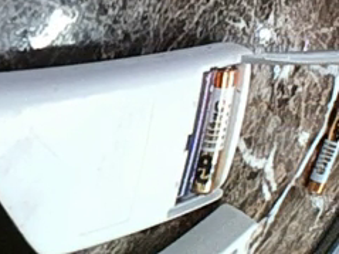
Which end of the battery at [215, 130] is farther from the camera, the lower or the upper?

Lower

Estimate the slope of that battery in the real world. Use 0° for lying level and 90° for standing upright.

0 degrees

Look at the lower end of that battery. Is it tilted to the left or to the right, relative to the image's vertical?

Left

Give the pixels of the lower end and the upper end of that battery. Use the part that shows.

[199, 194] and [227, 66]

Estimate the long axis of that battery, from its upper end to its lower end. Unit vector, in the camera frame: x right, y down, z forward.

(-0.15, 0.92, 0.37)

